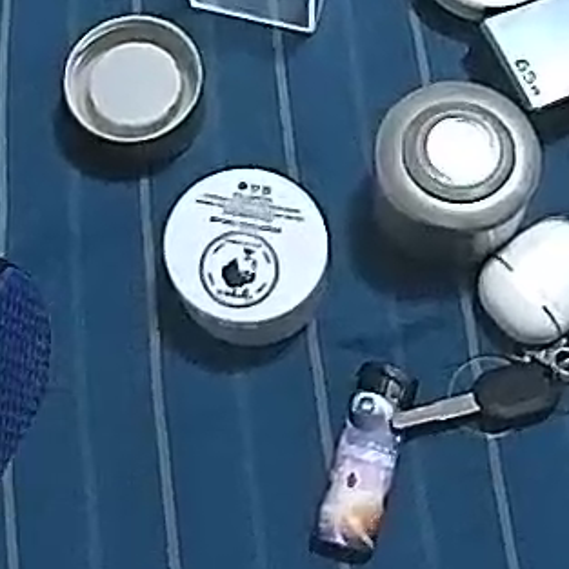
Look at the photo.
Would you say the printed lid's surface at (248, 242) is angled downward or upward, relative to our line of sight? up
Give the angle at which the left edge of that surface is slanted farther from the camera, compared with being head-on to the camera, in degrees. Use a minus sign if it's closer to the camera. 3
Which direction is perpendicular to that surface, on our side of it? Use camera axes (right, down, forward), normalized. [-0.02, -0.32, -0.95]
